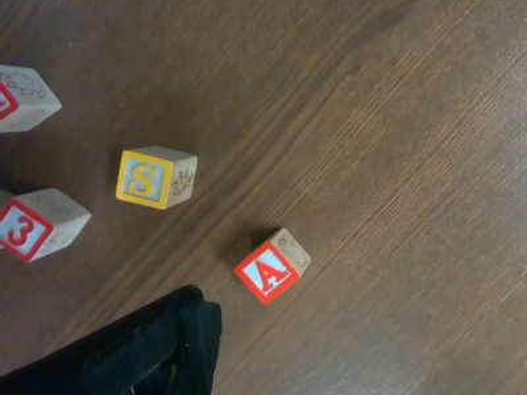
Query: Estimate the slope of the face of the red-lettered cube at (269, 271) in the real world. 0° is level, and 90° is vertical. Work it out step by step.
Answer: Normal (right, down, forward): x=-0.30, y=0.20, z=-0.93
Up: x=-0.31, y=0.21, z=-0.93
Result: 1°
